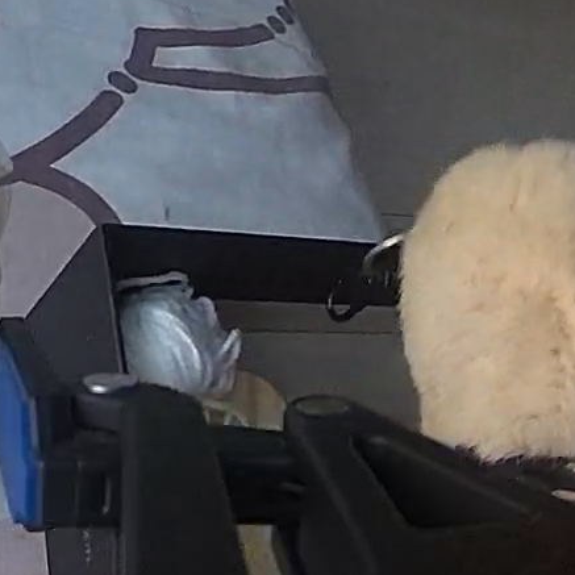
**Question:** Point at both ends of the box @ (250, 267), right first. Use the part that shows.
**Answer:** (399, 290) and (100, 243)

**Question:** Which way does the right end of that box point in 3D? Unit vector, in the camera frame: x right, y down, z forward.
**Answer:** (0.71, 0.11, 0.69)

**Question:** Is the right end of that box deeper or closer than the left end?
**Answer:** deeper

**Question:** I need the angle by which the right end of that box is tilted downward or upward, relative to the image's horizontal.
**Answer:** 9 degrees down

